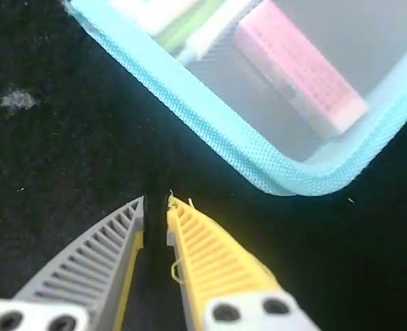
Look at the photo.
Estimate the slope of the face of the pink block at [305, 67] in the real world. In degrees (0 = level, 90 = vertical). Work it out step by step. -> Normal (right, down, forward): (0.01, -0.04, -1.00)
Up: (0.06, -0.08, -0.99)
Result: 4 deg
